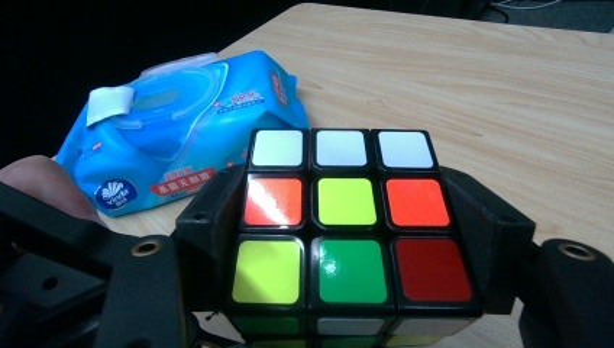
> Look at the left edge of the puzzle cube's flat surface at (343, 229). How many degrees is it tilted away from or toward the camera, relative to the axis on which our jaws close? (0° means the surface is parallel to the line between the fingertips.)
Away by 1 degree.
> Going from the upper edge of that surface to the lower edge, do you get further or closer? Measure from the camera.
Closer.
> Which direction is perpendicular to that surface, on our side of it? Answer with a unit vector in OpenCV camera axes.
[0.00, -0.62, -0.79]
